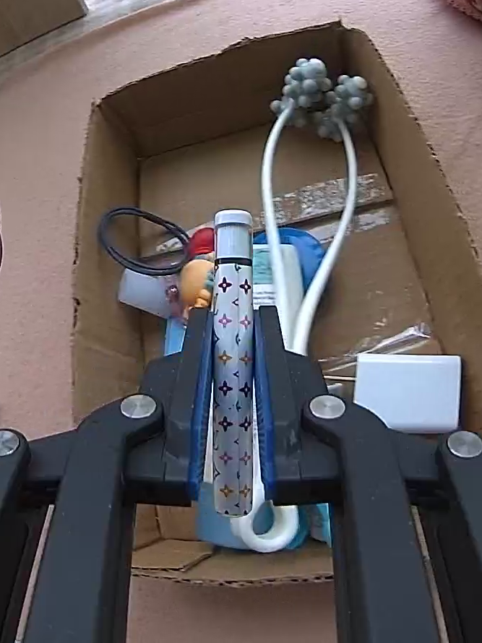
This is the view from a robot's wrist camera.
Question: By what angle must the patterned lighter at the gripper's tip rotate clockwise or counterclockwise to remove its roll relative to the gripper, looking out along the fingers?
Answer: Turn it clockwise by 1 degree

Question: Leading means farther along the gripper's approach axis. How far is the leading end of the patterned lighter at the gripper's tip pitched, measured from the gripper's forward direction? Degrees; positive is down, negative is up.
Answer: -59

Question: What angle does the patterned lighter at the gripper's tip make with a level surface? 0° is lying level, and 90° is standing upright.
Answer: 14 degrees

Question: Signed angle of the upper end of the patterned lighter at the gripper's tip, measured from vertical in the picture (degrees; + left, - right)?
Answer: 0

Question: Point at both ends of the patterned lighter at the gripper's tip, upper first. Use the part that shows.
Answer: (x=231, y=210) and (x=233, y=516)

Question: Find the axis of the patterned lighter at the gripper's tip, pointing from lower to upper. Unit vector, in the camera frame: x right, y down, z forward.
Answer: [-0.01, -1.00, 0.02]

